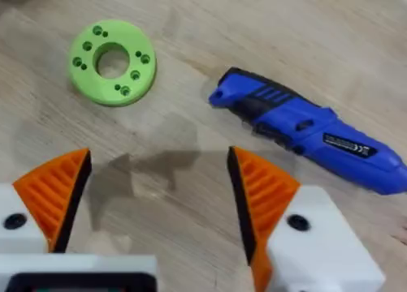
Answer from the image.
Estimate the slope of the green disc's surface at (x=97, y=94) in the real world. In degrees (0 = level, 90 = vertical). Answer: 0 degrees
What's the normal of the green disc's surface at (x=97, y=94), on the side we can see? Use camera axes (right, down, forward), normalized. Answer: [0.16, -0.05, -0.99]
